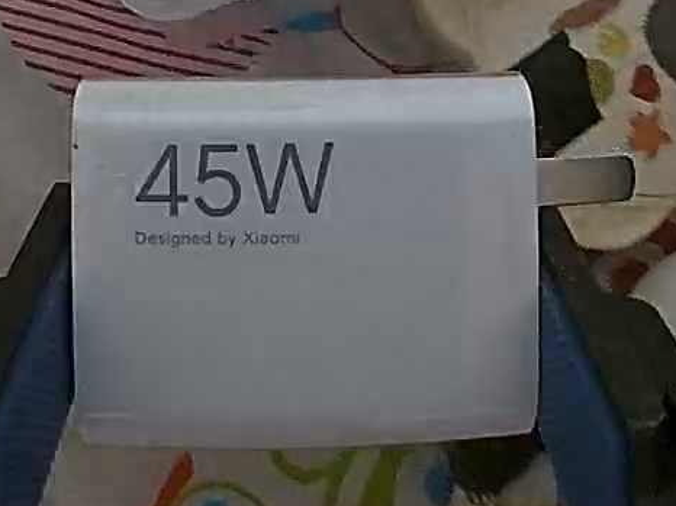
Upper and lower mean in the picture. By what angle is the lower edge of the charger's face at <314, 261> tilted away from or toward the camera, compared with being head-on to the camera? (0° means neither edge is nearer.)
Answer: Away by 4°
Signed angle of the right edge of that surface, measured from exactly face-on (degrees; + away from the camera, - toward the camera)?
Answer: 2
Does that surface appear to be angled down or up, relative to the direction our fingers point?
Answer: Up
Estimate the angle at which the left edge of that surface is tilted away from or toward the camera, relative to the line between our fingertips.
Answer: 0°
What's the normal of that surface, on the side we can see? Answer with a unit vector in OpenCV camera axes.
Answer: [0.07, 0.06, -1.00]
